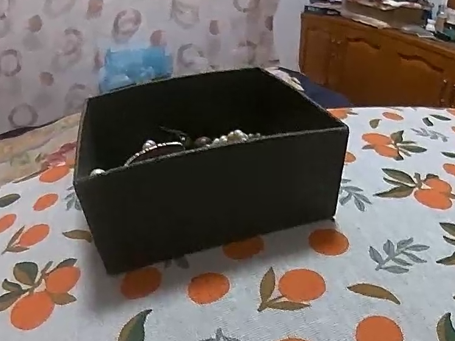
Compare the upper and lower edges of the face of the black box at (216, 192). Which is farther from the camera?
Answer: lower
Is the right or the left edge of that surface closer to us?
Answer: left
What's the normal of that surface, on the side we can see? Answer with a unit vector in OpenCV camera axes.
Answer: [0.29, 0.48, -0.83]
